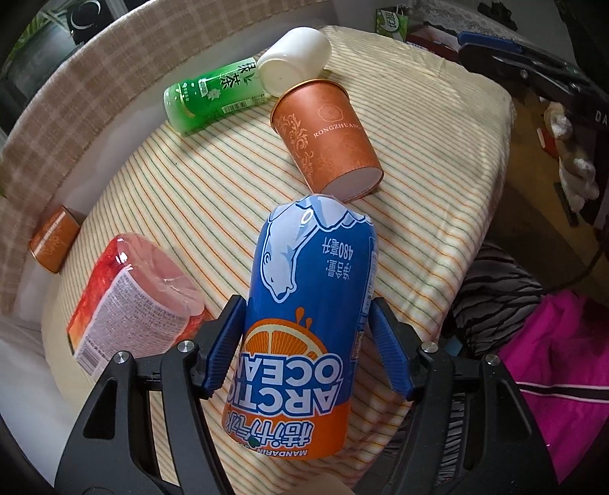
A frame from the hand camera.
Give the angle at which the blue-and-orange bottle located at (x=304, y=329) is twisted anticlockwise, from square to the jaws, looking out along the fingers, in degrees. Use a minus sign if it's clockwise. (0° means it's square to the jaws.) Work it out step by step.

Ends: upper (x=327, y=196); lower (x=279, y=457)
Axis, lower to upper (right, down, forward): x=0.18, y=-0.94, z=0.30
Fingers: x=0.00, y=-0.29, z=0.96
Result: -12

